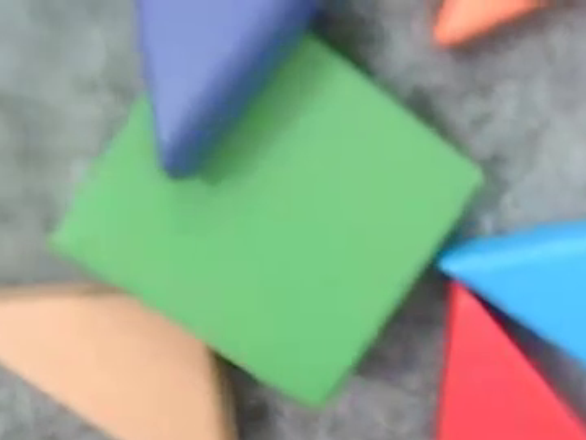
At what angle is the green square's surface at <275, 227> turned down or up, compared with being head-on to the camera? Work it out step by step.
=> Normal (right, down, forward): [0.01, 0.00, -1.00]
Result: 1° down.
